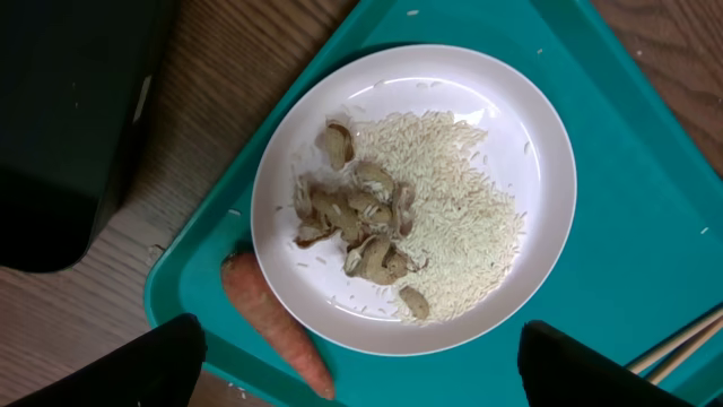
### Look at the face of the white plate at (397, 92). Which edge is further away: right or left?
the right edge

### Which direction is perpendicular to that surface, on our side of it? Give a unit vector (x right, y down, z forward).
x=0.12, y=0.32, z=-0.94

